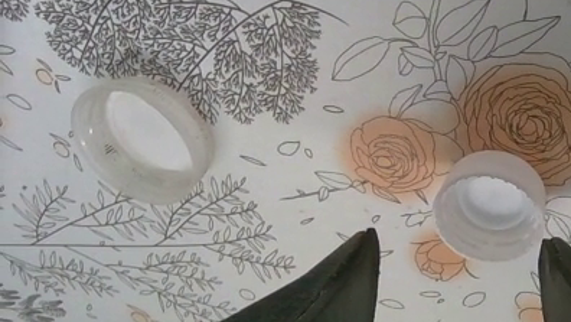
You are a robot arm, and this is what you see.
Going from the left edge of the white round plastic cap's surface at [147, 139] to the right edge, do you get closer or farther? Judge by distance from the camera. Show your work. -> Normal (right, down, forward): (-0.41, 0.49, -0.77)
Result: Closer.
